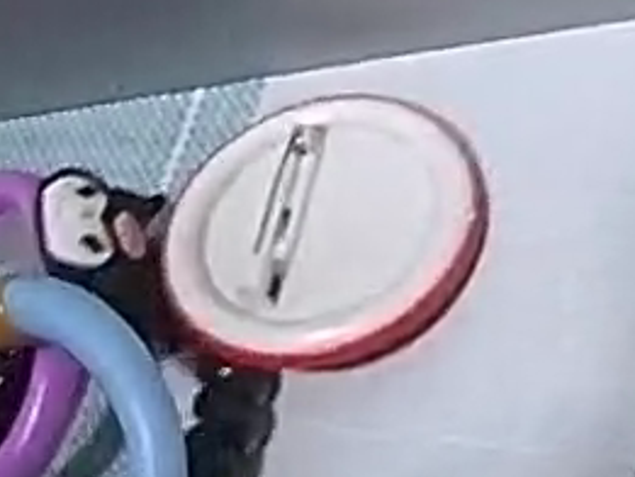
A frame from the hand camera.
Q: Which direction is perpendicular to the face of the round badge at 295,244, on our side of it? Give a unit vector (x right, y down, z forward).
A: x=-0.24, y=-0.61, z=-0.76
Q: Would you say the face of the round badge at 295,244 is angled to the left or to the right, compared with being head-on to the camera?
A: Left.
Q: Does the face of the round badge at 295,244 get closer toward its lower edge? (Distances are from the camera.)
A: Yes.
